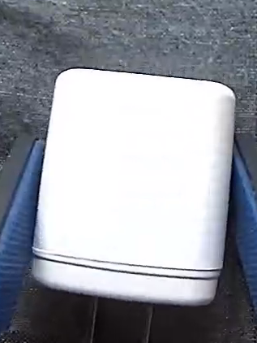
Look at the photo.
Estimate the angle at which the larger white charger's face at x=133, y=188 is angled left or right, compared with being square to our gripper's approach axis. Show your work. Normal (right, down, forward): [-0.07, -0.05, -1.00]
Fingers: [0.01, -0.53, 0.85]
Result: Left by 4°.
